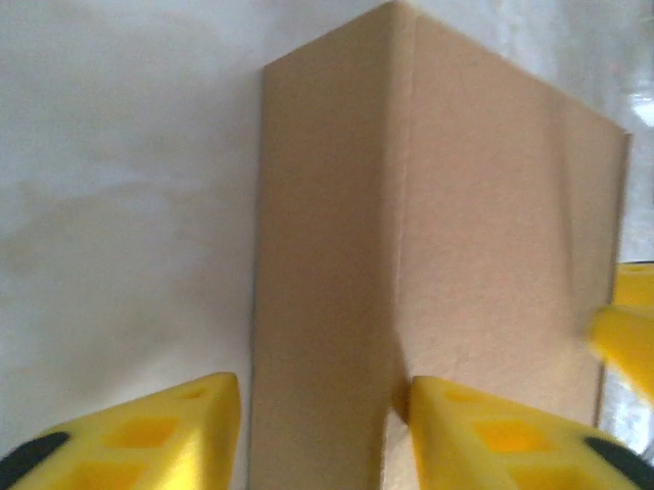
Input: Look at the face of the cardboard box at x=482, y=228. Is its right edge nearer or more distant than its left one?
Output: More distant
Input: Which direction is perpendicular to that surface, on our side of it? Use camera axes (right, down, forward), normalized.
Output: (0.64, 0.09, -0.77)
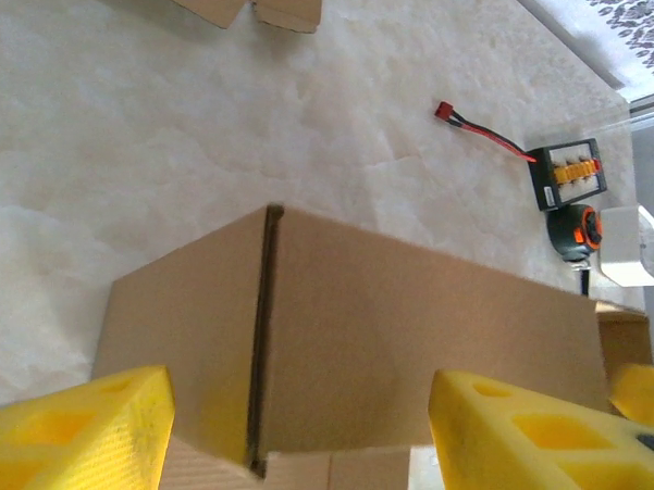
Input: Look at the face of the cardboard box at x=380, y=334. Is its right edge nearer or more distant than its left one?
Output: More distant
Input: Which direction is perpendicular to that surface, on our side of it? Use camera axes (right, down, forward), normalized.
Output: (0.62, -0.17, -0.76)
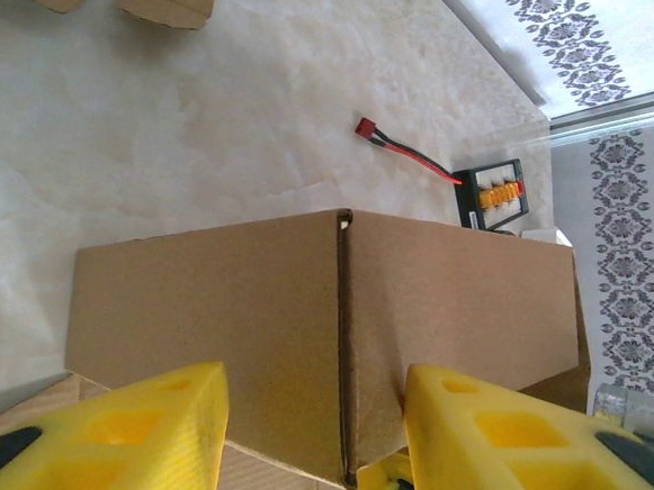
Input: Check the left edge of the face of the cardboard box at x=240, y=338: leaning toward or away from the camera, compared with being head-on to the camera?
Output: Away
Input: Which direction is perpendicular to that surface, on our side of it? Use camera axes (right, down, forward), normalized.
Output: (-0.66, -0.13, -0.74)
